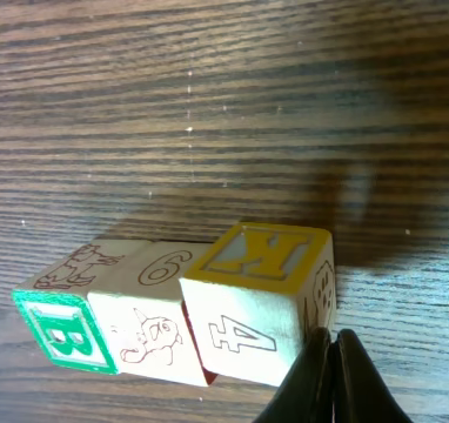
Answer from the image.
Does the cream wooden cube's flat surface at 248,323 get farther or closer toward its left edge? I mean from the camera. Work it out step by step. Normal (right, down, forward): (-0.48, 0.39, -0.79)
Result: Farther.
